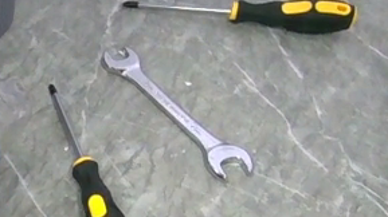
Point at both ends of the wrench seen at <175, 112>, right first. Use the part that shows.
<245, 178> and <108, 49>

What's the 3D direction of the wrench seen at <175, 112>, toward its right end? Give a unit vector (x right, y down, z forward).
[0.65, 0.64, -0.40]

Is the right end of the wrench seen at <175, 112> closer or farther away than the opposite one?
closer

